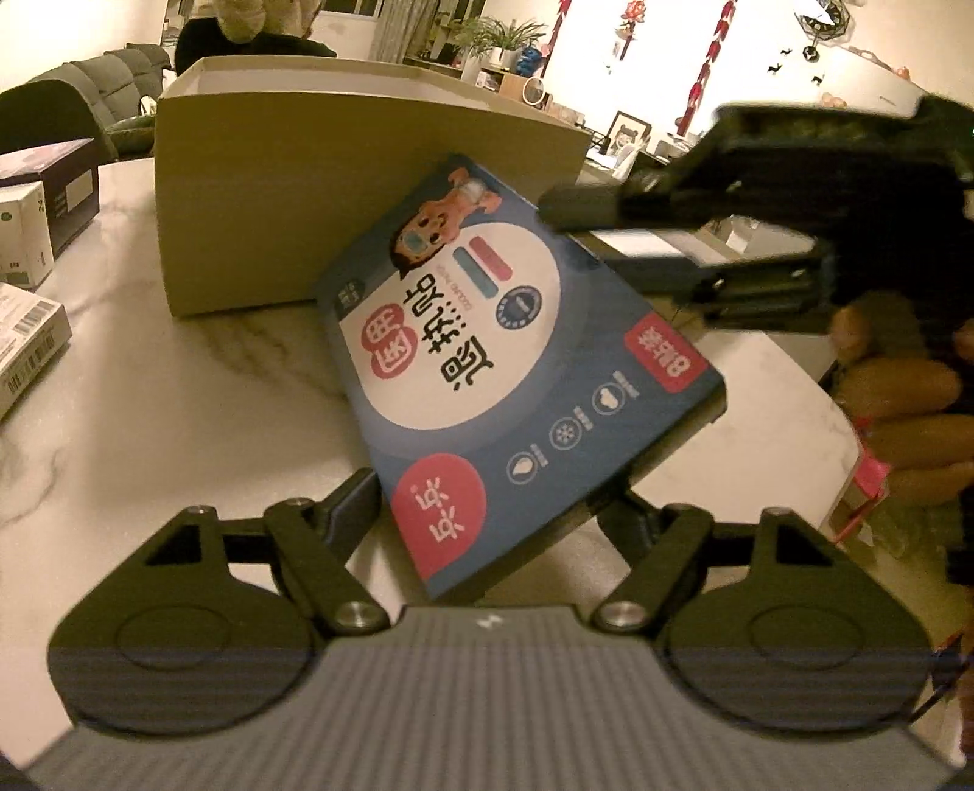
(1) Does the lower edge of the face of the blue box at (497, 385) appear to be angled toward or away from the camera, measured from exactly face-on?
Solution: Toward
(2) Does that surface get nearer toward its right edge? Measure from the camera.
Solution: Yes
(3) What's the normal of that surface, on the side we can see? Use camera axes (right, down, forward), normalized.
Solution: (-0.48, -0.34, -0.81)
